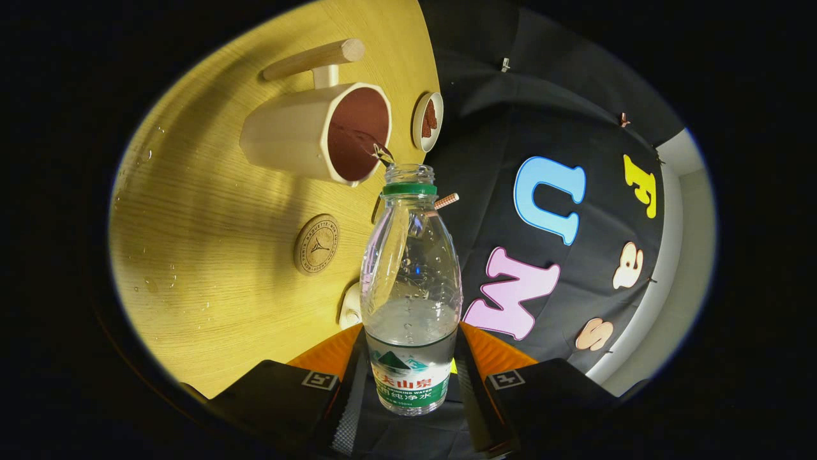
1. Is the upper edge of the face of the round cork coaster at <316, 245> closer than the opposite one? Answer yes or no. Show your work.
Normal (right, down, forward): x=0.95, y=0.14, z=-0.29
Result: yes
